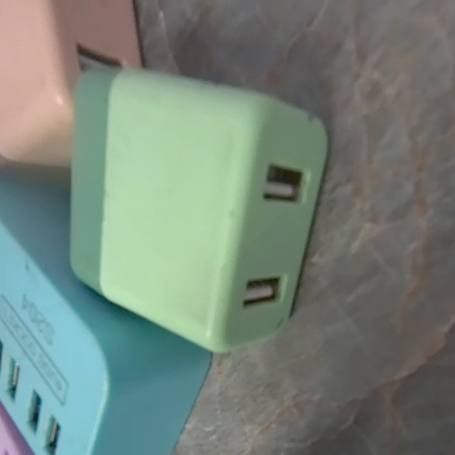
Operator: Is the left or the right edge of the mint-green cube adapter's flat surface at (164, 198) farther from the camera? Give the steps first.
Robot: Normal (right, down, forward): (-0.62, -0.01, -0.78)
Result: Left.
